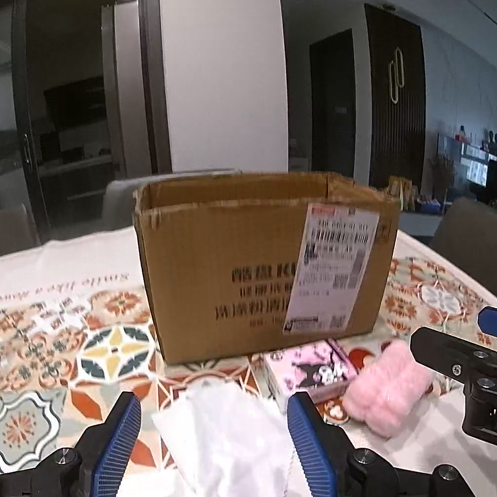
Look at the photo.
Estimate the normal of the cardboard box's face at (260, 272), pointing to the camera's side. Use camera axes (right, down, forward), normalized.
x=0.25, y=0.38, z=-0.89
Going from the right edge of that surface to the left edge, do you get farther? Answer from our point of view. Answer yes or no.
no
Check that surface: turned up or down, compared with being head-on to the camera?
down
